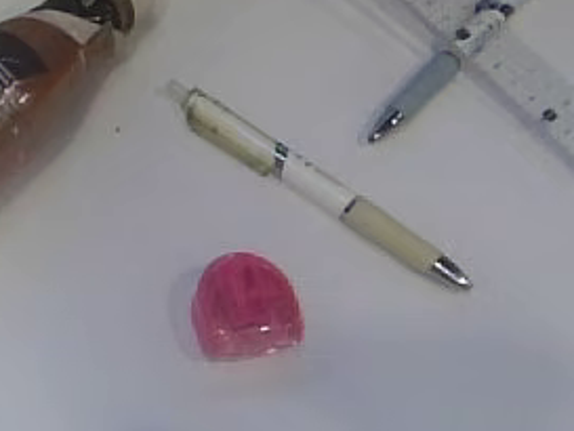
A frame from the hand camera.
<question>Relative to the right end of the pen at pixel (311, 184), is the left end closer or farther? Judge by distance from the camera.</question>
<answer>farther</answer>
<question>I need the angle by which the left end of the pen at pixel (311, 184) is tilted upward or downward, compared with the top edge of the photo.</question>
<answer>up by 33 degrees</answer>
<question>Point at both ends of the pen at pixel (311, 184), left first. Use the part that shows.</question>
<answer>(165, 88) and (470, 288)</answer>
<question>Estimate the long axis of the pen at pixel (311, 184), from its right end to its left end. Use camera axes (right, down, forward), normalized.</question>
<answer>[-0.79, -0.58, 0.18]</answer>
